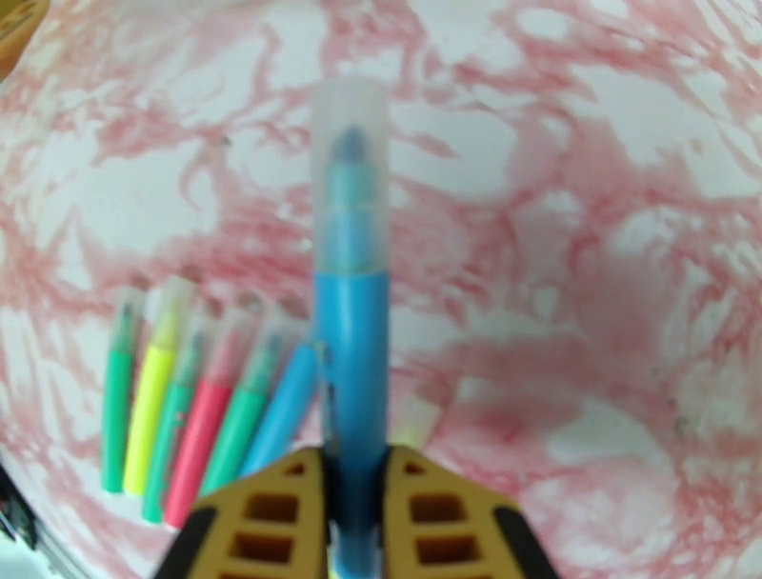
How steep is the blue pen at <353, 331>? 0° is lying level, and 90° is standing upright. 14 degrees
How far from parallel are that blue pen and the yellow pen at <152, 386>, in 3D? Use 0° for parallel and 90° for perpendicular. 23 degrees
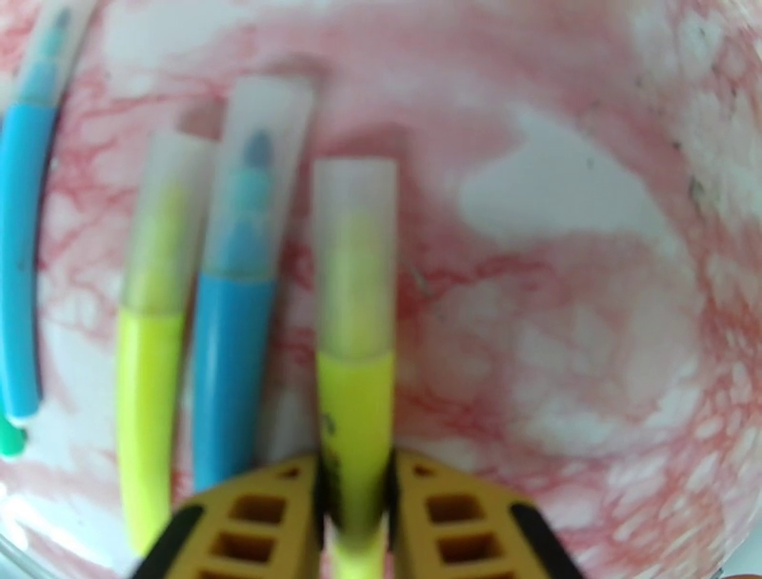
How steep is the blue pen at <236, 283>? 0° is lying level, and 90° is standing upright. 9 degrees
